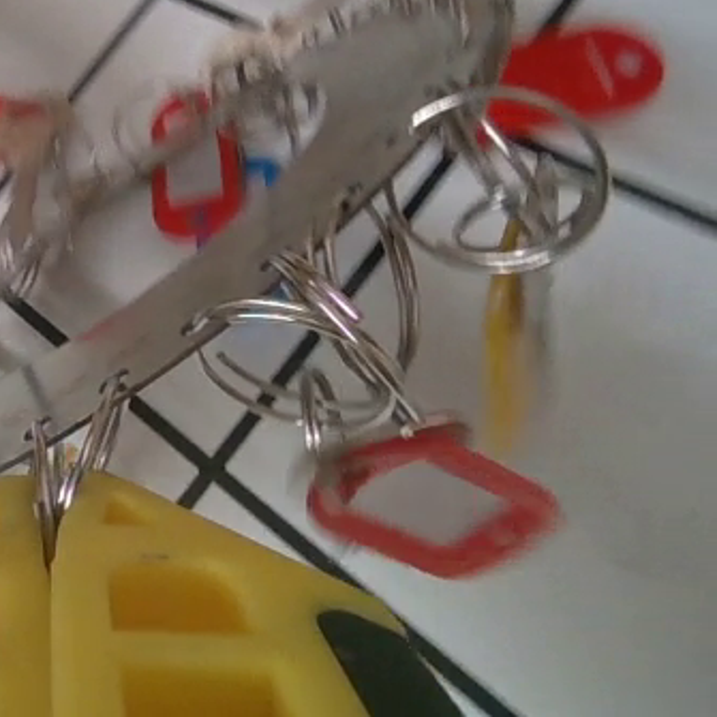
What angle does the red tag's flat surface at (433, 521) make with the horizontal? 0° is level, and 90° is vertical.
1°
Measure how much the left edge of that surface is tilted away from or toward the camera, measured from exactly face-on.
away from the camera by 3°
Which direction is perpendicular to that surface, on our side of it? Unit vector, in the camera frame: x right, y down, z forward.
x=-0.12, y=-0.24, z=-0.96
